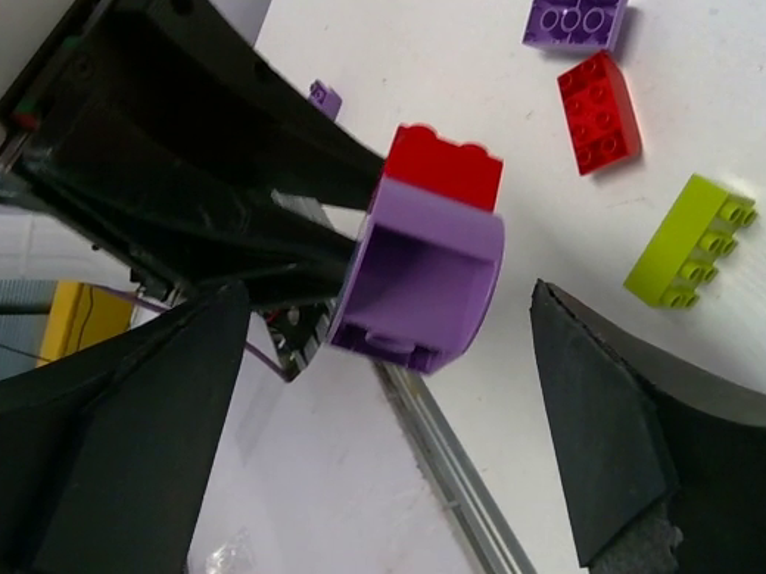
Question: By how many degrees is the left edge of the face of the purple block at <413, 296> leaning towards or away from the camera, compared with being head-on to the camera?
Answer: Towards the camera by 7 deg

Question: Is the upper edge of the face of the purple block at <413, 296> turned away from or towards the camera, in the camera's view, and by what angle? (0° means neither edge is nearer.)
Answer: Away from the camera by 2 deg

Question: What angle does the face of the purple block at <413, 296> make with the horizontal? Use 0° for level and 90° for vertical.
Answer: 57 deg

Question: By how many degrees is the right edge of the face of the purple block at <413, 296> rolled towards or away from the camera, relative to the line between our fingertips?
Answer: Away from the camera by 7 deg

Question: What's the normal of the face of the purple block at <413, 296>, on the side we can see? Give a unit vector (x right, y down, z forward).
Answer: (0.07, -0.04, -1.00)

